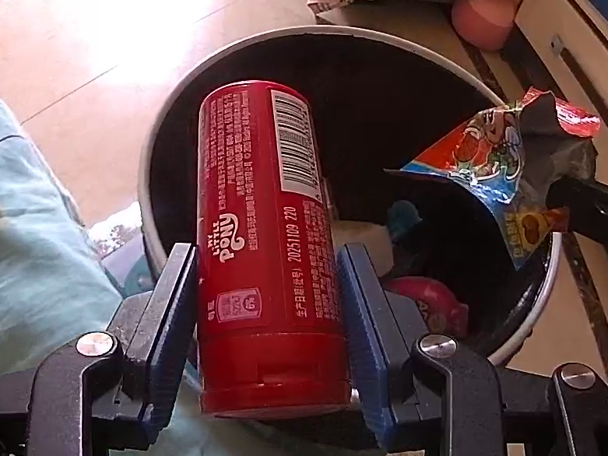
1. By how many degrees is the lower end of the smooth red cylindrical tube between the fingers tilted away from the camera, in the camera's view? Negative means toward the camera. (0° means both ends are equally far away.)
-26
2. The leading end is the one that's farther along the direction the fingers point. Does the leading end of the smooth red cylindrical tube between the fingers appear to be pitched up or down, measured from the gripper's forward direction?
up
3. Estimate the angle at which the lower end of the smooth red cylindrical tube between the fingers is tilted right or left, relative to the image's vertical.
5° right
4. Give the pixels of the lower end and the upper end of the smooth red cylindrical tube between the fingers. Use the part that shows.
<278, 418> and <249, 81>
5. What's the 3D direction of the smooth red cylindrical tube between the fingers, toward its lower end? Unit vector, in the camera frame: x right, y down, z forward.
(0.12, 0.90, -0.42)
